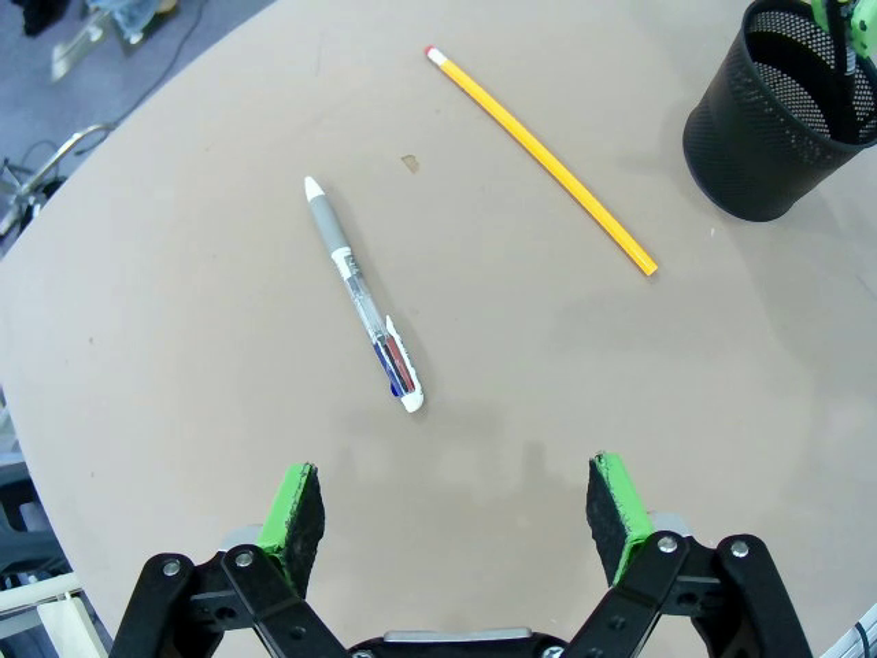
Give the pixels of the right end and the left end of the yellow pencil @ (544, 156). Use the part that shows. (652, 273) and (426, 48)
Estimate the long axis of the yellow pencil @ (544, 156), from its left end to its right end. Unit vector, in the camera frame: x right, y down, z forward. x=0.62, y=0.76, z=-0.18
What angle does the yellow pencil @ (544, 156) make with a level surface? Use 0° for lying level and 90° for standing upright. 0°
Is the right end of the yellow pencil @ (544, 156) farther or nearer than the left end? nearer
